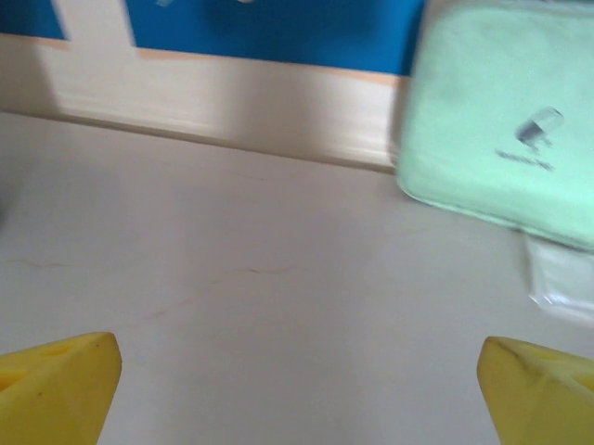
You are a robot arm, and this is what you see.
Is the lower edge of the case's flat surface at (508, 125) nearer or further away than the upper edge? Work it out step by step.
Normal (right, down, forward): (-0.46, 0.57, -0.68)
Result: further away
